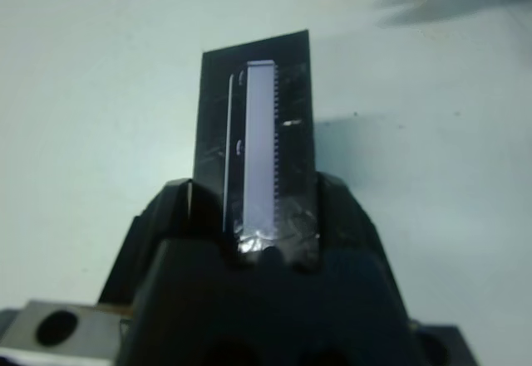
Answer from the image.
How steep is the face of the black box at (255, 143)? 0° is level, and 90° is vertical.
11 degrees
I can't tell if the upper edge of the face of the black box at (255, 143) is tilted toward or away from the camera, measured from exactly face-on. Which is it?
away
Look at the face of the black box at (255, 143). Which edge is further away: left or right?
left
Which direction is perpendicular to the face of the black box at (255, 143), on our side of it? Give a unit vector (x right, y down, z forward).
[-0.19, -0.31, -0.93]
